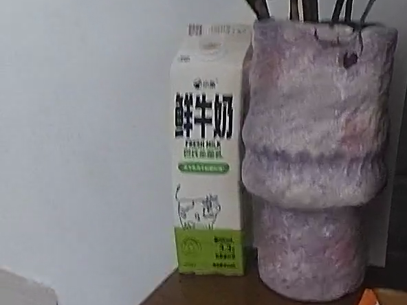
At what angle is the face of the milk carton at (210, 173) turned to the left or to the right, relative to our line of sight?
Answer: To the left by 16°
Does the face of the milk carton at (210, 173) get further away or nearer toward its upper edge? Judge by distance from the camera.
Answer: Nearer
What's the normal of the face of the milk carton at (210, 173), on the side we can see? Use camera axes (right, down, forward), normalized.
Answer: [-0.28, 0.24, -0.93]
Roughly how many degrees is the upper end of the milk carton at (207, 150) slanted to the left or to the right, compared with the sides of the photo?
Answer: 0°
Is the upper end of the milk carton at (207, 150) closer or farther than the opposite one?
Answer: Closer
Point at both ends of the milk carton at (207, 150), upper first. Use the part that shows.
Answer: (213, 24) and (214, 276)
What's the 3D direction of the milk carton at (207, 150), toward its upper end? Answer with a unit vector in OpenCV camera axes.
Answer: [-0.03, -0.97, -0.23]
